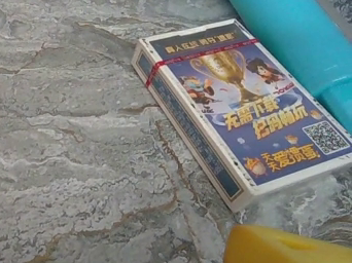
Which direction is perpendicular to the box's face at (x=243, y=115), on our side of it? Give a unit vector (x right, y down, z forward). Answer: x=0.33, y=-0.56, z=-0.76
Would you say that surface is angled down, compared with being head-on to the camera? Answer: No
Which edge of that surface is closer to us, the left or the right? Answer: Left
